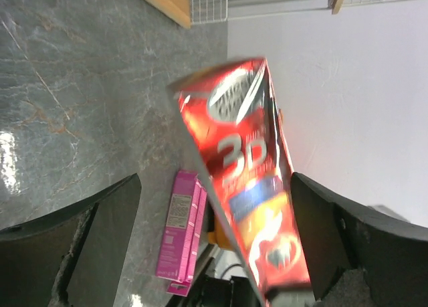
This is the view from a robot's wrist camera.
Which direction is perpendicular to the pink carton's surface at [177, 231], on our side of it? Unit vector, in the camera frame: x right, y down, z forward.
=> x=-0.12, y=-0.40, z=-0.91
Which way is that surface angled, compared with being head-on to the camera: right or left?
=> Left.
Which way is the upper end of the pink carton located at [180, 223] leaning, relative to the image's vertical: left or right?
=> Right.
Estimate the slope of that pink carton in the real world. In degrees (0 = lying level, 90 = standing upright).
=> 0°.
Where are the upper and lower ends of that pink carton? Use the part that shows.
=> [189, 171] and [169, 280]
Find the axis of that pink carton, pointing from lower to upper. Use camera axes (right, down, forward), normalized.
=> x=0.14, y=-0.91, z=0.39
